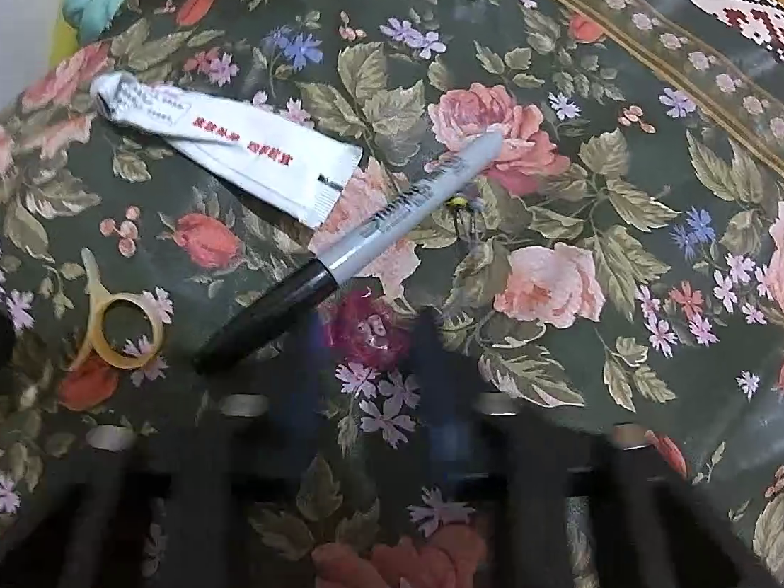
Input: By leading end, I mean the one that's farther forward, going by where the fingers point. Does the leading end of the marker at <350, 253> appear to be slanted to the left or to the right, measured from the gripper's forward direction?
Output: right
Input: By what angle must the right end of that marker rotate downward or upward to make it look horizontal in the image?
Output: turn it 37 degrees down
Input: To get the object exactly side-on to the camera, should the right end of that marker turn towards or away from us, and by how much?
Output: turn it 21 degrees towards us
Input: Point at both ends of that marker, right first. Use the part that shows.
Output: <503, 136> and <196, 368>
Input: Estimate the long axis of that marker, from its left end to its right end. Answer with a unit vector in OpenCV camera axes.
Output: [0.73, -0.61, 0.31]
